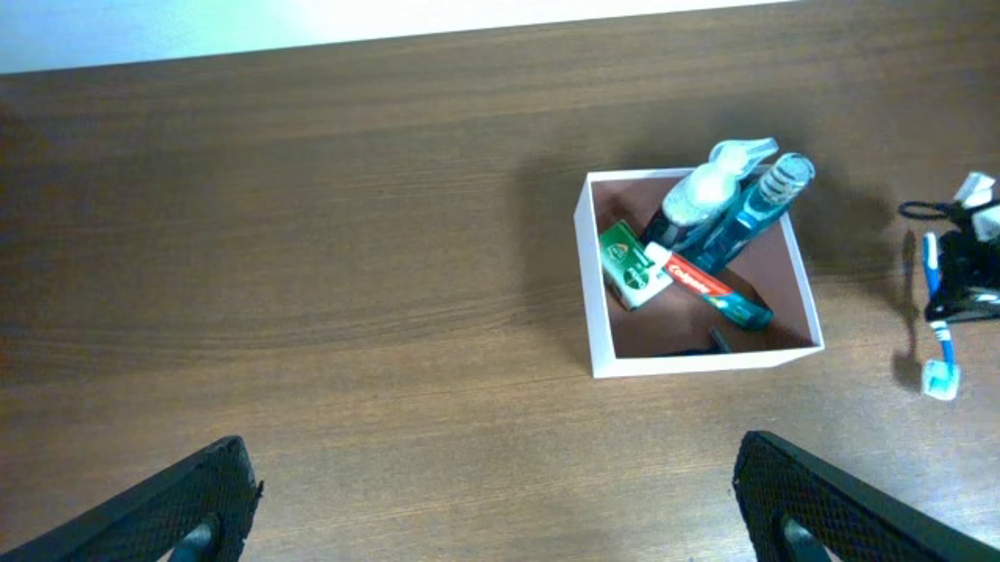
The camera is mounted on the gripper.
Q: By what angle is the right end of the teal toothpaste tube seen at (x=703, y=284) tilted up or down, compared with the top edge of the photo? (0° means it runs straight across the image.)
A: Down by 35°
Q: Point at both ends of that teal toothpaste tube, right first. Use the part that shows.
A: (x=764, y=327) and (x=647, y=245)
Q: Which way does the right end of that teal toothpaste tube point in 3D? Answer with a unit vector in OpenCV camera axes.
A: [0.82, 0.57, -0.01]
